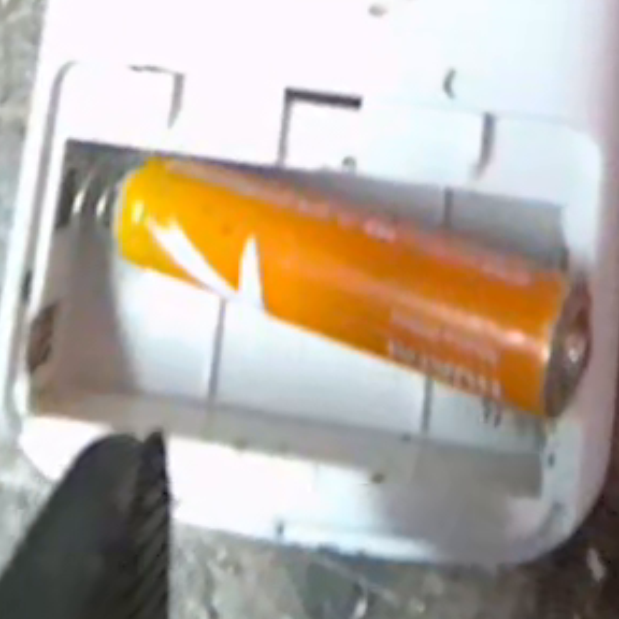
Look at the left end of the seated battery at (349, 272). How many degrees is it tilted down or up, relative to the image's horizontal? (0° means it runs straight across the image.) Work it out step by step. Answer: Ends: left (121, 186); right (583, 360)
Result: 21 degrees up
